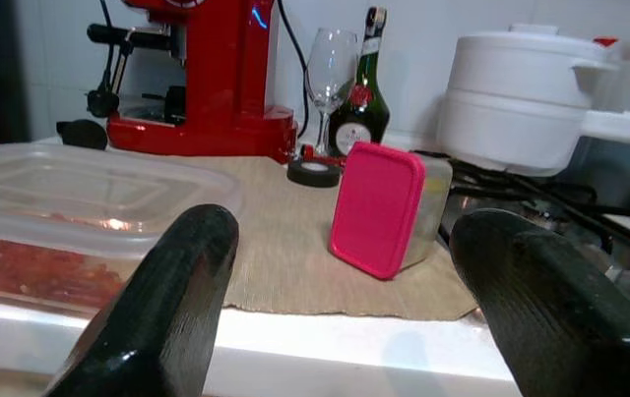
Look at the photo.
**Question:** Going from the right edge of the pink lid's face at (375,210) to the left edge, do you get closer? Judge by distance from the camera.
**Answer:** No

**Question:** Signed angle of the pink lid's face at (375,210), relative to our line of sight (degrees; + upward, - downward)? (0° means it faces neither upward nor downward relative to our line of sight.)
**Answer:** -5

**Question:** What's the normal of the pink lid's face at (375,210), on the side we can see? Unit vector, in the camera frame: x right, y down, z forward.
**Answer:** (-0.64, 0.05, -0.76)

